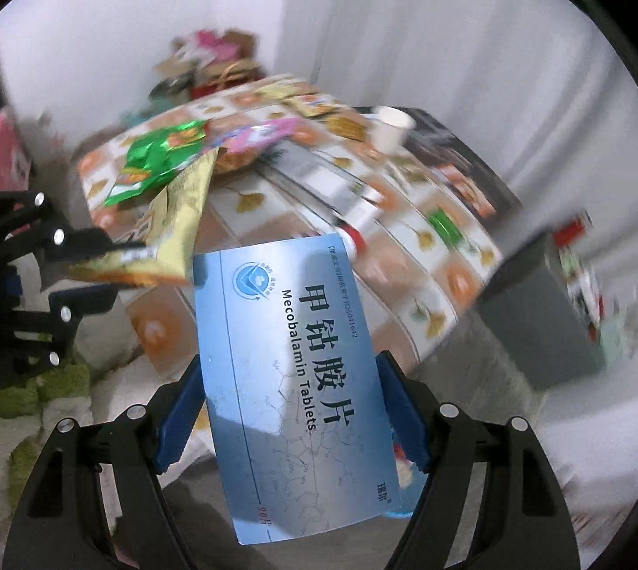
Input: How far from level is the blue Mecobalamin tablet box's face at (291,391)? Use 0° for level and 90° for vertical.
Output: 10 degrees
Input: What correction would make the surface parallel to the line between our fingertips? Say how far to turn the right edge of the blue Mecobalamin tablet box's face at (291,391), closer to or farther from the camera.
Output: turn it 1 degree closer to the camera
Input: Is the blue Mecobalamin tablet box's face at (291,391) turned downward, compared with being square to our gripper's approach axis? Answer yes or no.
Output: no
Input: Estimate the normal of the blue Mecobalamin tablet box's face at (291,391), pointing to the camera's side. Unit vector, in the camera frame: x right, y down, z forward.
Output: (0.12, -0.31, -0.94)
